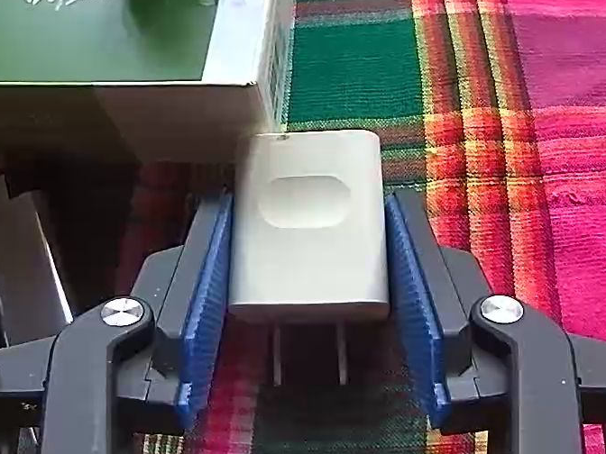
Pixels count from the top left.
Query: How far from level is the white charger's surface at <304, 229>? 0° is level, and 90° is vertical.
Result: 3°
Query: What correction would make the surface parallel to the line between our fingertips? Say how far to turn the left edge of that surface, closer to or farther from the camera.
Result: turn it 4° closer to the camera
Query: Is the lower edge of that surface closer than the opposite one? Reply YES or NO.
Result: YES
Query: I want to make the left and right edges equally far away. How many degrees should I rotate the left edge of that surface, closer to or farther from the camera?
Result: turn it 4° closer to the camera
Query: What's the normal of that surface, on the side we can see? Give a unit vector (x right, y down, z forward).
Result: [-0.08, -0.35, -0.94]
